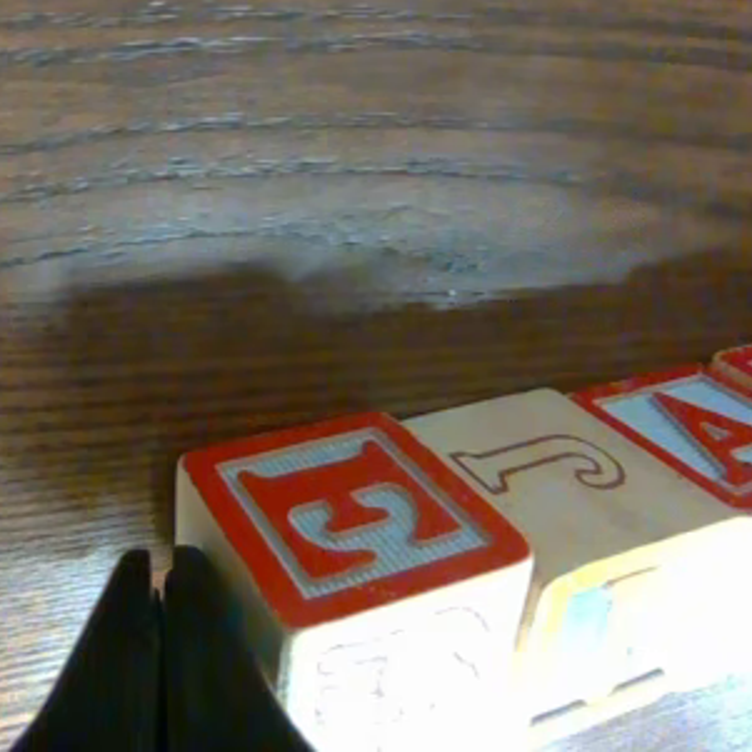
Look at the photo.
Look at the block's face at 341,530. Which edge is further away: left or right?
the right edge
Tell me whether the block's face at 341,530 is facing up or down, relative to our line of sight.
up
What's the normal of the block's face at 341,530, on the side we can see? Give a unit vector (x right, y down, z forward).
x=0.13, y=-0.82, z=-0.56
